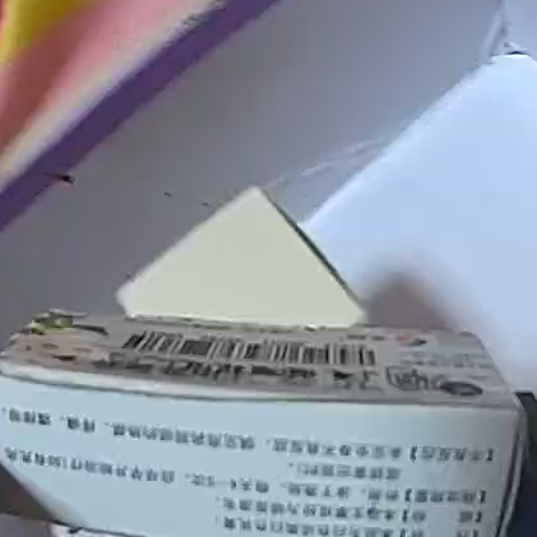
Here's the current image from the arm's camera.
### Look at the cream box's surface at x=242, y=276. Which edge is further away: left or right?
left

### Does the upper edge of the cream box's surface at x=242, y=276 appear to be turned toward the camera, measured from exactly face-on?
no

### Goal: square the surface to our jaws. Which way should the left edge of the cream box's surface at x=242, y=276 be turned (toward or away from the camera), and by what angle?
turn it 20° toward the camera

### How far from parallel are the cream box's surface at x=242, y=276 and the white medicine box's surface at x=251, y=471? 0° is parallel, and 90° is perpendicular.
39°

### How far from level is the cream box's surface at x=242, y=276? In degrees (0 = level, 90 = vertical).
2°

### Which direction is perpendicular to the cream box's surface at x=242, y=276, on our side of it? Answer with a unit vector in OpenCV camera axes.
x=-0.32, y=-0.39, z=-0.86

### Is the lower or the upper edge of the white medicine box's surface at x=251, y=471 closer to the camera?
upper

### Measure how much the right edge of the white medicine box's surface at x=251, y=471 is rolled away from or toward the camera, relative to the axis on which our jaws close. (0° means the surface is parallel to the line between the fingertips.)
6° toward

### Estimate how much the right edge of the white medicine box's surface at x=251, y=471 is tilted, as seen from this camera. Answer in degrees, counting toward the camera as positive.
6

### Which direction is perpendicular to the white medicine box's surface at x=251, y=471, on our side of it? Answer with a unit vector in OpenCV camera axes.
x=-0.07, y=0.21, z=-0.98

